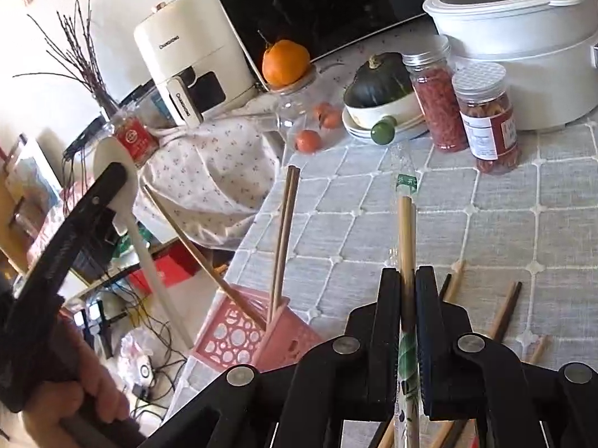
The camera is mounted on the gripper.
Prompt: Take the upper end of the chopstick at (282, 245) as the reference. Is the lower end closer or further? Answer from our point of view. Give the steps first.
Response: Ends: lower (273, 325); upper (295, 165)
Axis, upper to lower (right, down, forward): (-0.16, 0.88, 0.44)
Result: further

